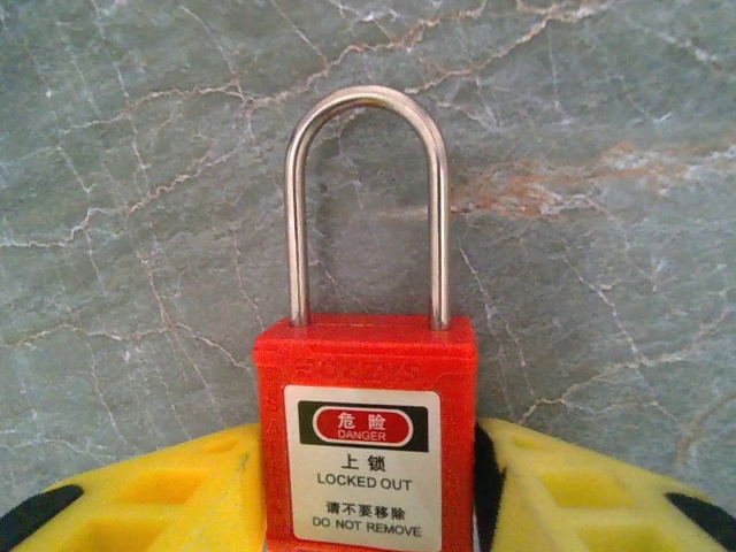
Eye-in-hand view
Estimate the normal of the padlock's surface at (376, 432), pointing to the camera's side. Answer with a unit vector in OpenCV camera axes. x=-0.19, y=0.15, z=-0.97
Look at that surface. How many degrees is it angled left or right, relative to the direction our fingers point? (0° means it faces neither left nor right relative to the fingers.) left by 11°
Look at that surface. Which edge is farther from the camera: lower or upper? lower
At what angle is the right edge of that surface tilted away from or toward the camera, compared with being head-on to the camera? toward by 12°
